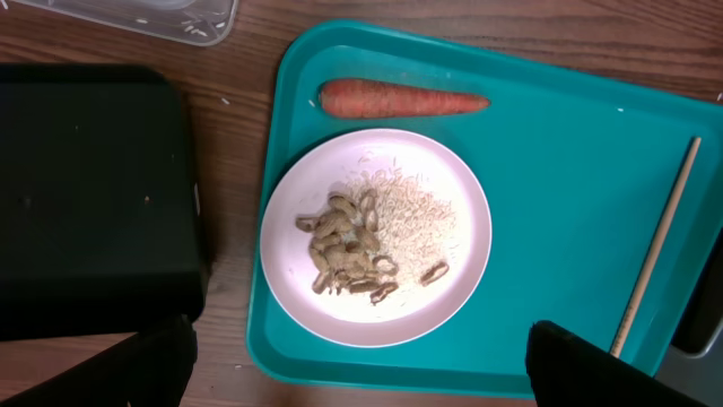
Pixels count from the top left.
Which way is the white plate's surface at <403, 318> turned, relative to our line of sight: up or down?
down
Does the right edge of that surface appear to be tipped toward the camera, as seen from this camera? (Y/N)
N
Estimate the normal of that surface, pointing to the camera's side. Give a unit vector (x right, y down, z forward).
x=0.11, y=0.27, z=-0.95
